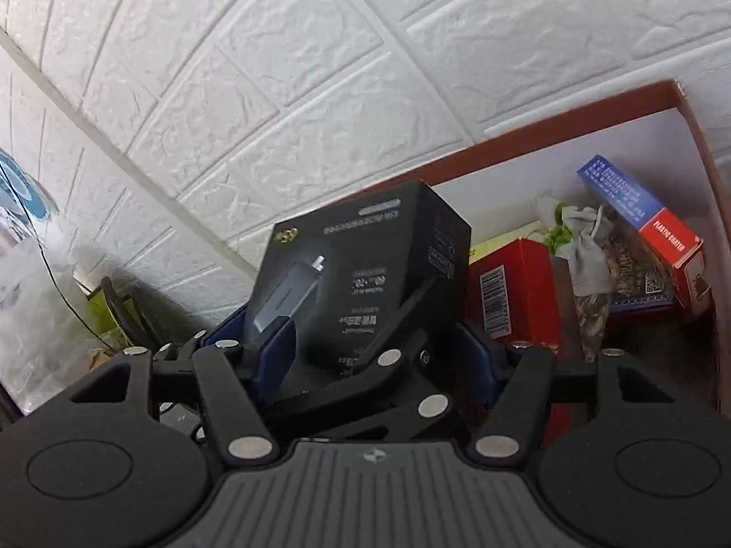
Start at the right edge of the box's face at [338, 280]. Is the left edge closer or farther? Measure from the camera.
Farther
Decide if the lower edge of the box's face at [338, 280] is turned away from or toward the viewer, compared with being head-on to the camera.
Toward
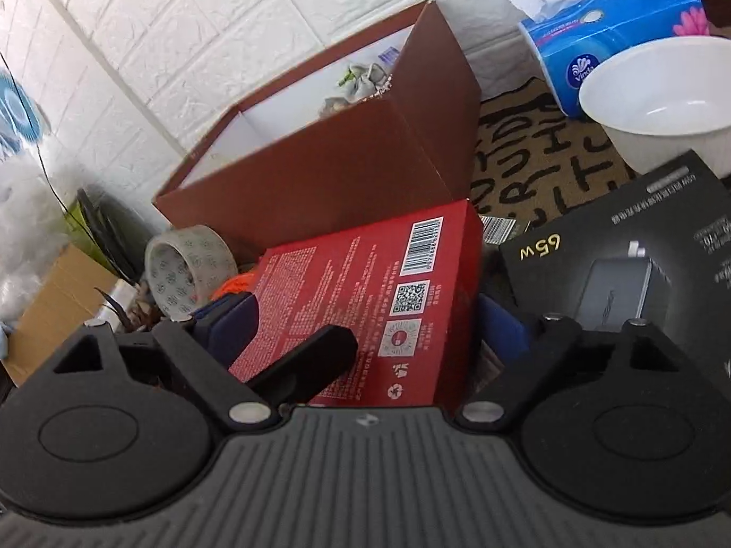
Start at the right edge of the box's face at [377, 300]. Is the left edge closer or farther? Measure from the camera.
Farther
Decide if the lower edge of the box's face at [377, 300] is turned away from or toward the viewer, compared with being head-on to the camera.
Toward
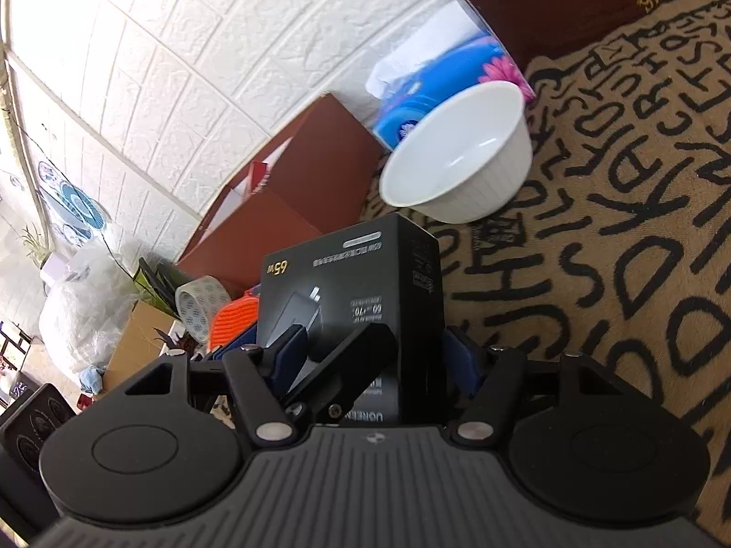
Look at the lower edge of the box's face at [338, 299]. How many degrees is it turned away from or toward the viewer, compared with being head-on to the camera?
13° toward
